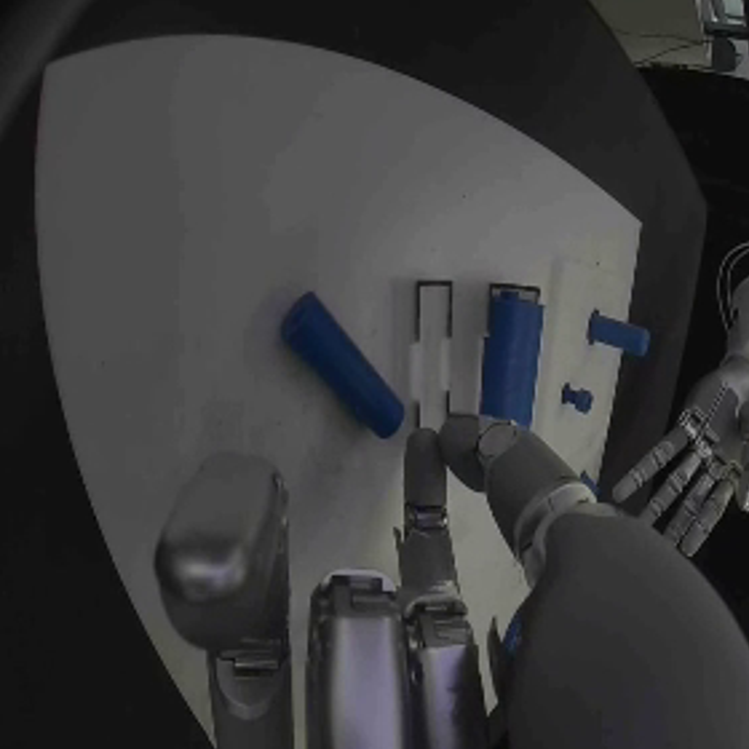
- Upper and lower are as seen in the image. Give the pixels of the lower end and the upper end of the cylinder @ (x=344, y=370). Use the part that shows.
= (x=397, y=430) and (x=290, y=308)
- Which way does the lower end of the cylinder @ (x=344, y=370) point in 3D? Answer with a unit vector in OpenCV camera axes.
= (0.61, 0.61, 0.50)
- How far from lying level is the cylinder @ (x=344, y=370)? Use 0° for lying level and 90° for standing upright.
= 1 deg
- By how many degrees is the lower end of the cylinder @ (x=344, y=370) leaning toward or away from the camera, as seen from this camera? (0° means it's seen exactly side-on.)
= Away by 28 deg
